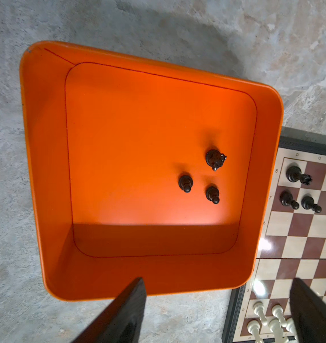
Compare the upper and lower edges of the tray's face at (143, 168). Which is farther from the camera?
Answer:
Lower
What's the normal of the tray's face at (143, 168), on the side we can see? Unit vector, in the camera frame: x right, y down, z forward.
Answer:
x=-0.04, y=0.25, z=-0.97
